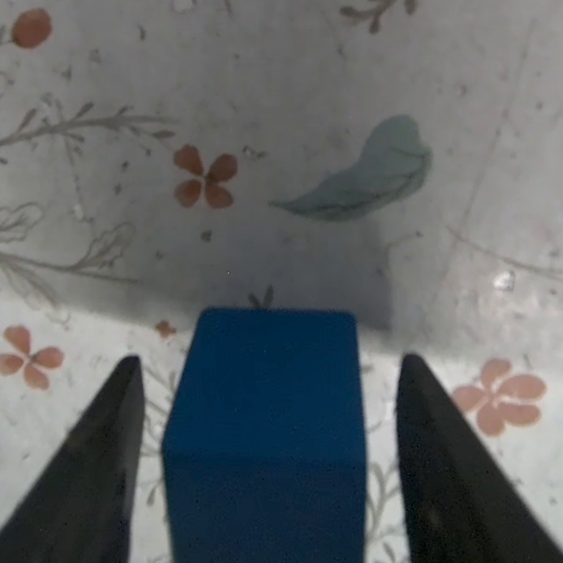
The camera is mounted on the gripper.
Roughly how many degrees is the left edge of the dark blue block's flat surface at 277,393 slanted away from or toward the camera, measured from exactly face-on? 3 degrees away
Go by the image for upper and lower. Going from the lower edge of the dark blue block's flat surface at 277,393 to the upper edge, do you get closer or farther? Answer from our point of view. Farther
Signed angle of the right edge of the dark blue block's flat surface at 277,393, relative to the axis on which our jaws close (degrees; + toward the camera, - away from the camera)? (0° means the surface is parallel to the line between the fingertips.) 3
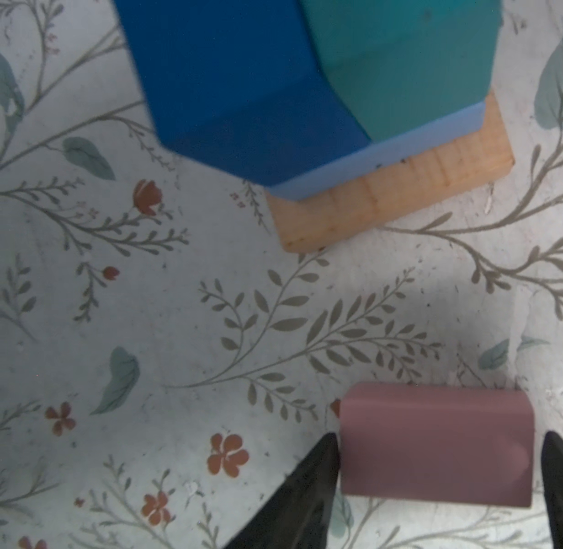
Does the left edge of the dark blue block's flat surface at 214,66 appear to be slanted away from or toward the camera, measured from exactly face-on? Away
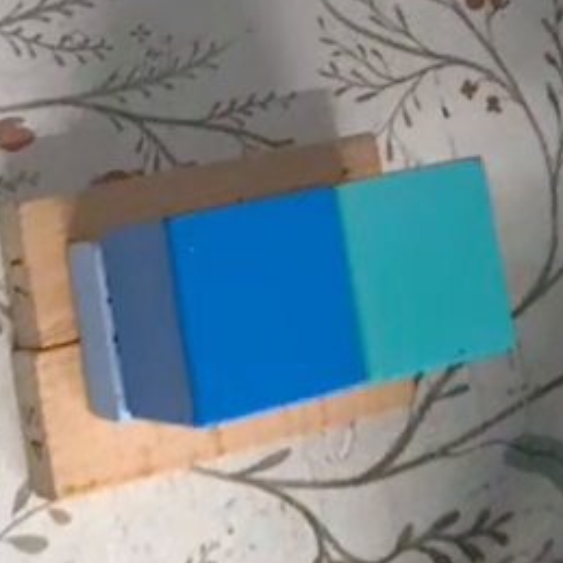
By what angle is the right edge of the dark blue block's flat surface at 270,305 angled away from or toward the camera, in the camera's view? 26 degrees away
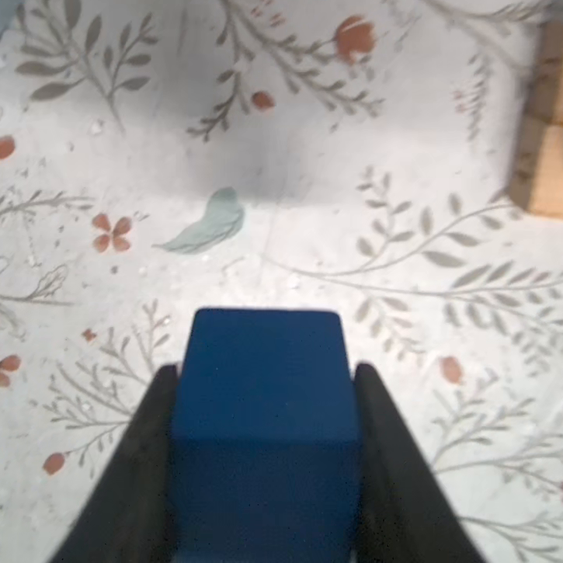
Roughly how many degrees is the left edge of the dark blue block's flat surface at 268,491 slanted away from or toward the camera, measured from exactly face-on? 4 degrees away
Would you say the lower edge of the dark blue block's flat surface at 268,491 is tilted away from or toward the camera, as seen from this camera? Away
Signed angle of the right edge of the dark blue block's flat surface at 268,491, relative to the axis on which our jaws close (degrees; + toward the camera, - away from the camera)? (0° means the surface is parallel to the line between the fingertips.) 4
